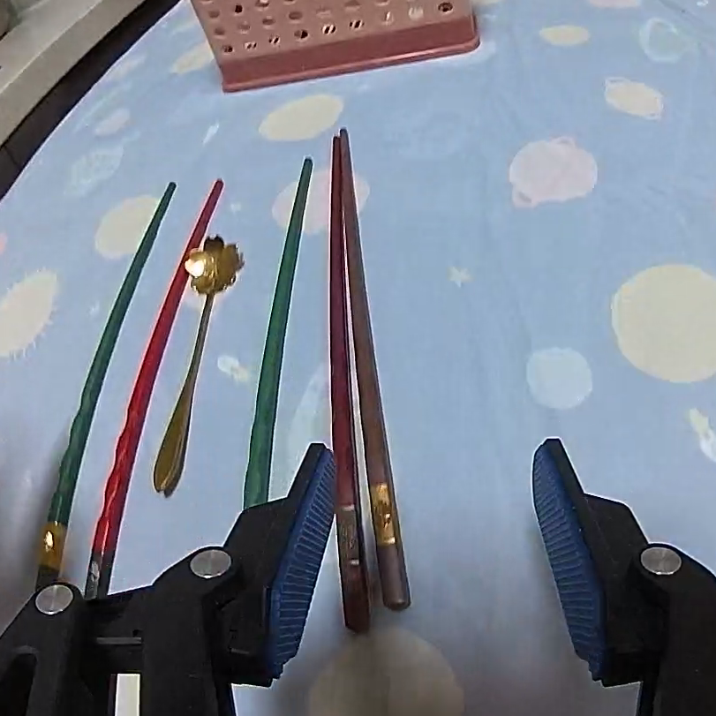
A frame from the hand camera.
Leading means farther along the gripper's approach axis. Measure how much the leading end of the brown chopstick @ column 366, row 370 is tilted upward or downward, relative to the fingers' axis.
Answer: 38° up
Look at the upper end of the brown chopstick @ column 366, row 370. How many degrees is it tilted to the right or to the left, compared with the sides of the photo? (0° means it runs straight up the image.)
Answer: 7° left
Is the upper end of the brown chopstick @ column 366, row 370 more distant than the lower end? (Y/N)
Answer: Y
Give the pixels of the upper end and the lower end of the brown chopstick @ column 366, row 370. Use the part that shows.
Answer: column 343, row 130 and column 399, row 609
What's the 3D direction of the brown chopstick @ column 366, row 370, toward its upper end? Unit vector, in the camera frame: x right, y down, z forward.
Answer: x=-0.09, y=-0.83, z=0.56
